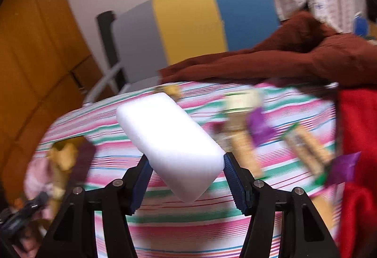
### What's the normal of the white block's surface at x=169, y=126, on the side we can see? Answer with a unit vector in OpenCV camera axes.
(0.20, -0.56, -0.81)

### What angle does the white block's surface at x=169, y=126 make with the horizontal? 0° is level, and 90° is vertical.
26 degrees.

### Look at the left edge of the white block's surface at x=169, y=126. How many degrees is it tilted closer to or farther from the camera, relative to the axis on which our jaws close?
11 degrees closer.

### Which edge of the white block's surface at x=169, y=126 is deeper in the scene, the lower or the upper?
Upper.

